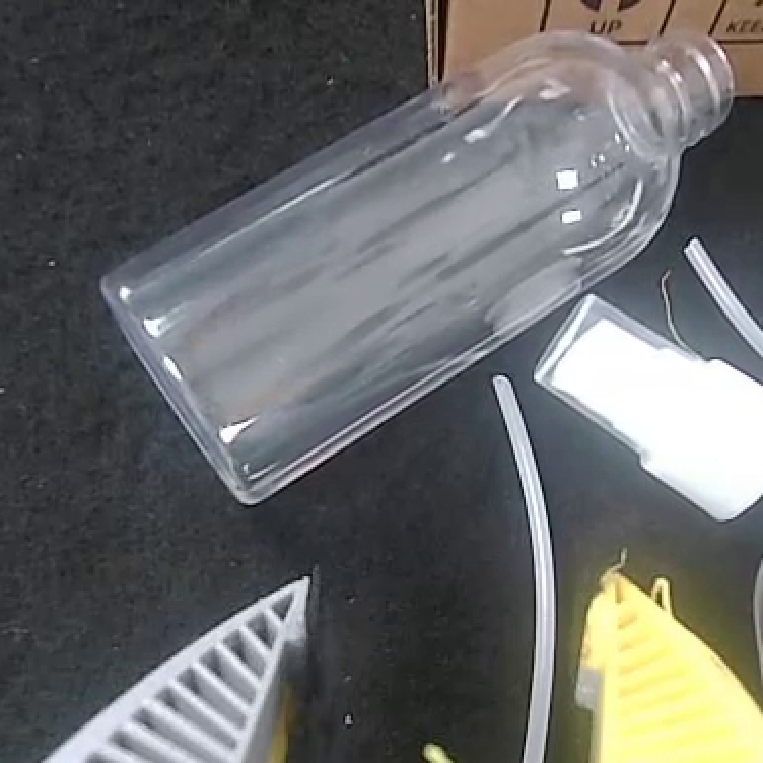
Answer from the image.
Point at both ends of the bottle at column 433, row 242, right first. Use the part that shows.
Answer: column 730, row 72 and column 164, row 394
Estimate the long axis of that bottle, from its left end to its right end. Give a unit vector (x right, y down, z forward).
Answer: (0.83, -0.50, 0.26)
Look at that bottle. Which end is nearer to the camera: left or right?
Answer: the left end
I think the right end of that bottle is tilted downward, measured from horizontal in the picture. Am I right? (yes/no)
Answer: no
